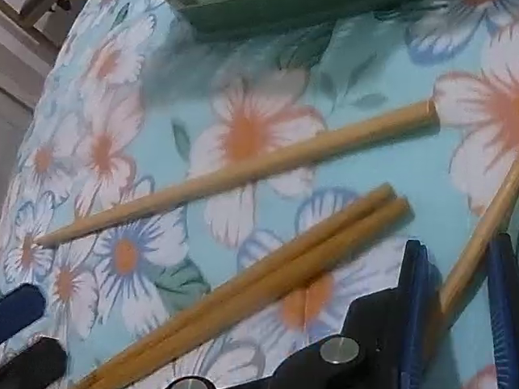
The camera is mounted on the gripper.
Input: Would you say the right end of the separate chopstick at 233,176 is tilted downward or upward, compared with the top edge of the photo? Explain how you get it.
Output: Ends: right 435,111; left 37,243
Result: Upward
